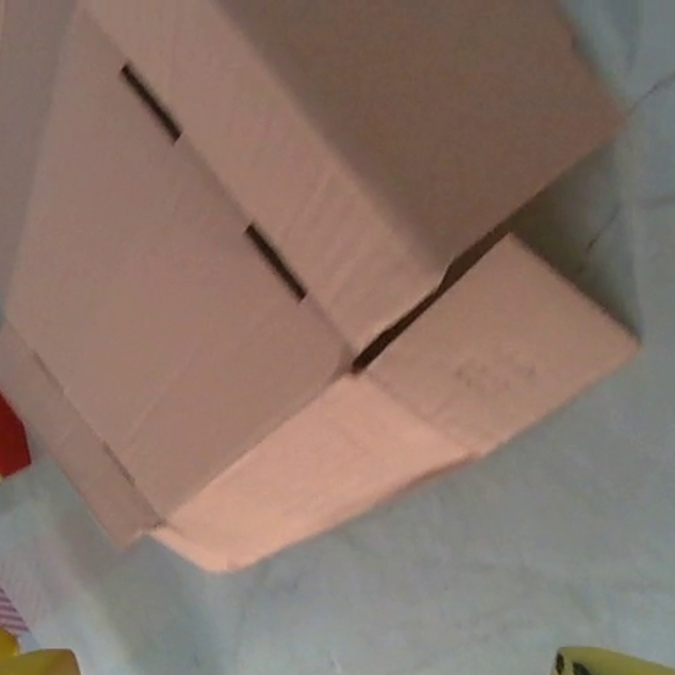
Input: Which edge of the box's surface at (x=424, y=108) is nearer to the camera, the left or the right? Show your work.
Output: Normal (right, down, forward): (0.08, -0.17, -0.98)
Result: The left edge.
